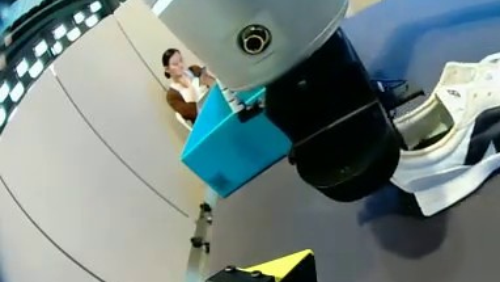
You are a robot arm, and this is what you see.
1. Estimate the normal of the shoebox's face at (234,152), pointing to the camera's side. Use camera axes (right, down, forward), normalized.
[-0.07, 0.59, -0.80]
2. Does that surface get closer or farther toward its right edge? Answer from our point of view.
Closer
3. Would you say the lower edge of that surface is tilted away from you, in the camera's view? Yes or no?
Yes
